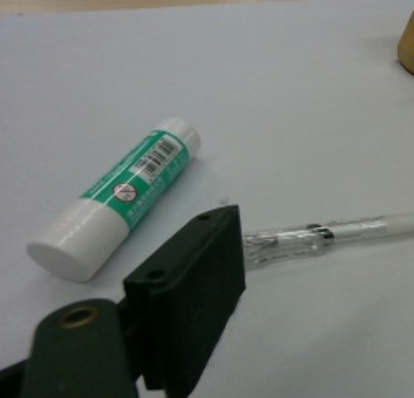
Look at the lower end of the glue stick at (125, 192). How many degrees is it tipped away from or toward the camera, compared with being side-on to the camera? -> 32° toward the camera
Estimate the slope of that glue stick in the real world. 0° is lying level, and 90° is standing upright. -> 1°
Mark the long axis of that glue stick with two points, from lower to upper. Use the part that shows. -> (49, 271) and (189, 126)
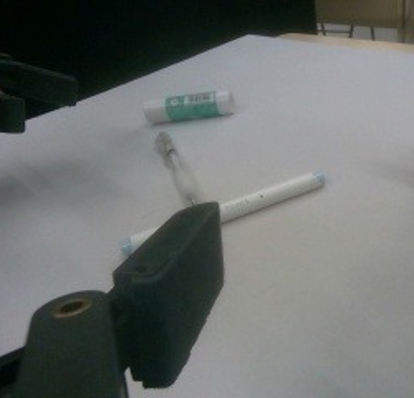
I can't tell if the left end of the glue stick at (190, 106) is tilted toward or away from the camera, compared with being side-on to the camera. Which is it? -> away from the camera
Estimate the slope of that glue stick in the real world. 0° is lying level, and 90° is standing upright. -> 1°
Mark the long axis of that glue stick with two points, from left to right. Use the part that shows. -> (144, 113) and (233, 100)
